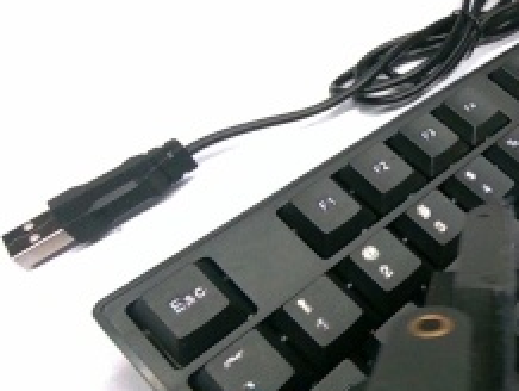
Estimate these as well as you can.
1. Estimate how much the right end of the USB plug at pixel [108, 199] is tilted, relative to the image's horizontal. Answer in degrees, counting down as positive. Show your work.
Ends: right [189, 151]; left [11, 257]
Result: -31
